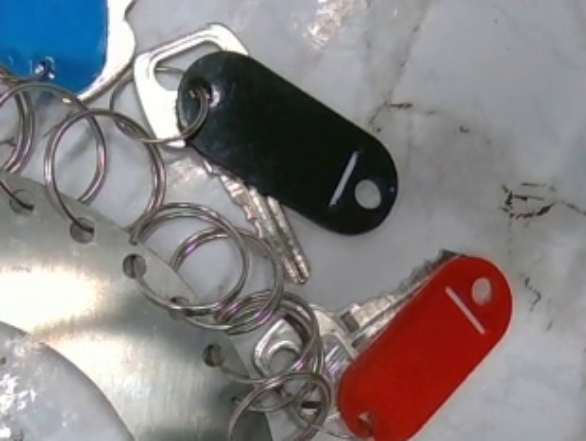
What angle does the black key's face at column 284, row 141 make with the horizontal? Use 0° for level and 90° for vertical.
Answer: 1 degree
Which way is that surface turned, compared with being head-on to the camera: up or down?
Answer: up
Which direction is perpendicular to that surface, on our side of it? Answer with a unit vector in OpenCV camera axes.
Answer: x=0.18, y=-0.16, z=-0.97
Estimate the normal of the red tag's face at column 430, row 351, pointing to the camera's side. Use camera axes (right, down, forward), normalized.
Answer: x=0.17, y=-0.19, z=-0.97
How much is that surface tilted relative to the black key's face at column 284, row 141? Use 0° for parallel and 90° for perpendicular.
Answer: 2 degrees
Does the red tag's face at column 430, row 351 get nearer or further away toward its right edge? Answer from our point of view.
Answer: further away
